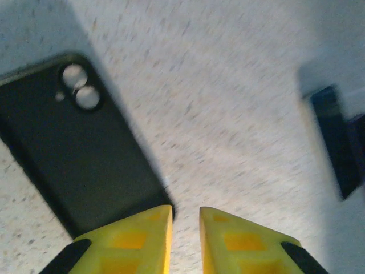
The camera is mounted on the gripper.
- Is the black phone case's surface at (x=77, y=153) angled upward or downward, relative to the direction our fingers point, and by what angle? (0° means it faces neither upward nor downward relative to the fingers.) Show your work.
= Normal (right, down, forward): (0.43, -0.11, -0.90)
Fingers: (0.02, -0.46, 0.89)
Result: Upward by 34 degrees.
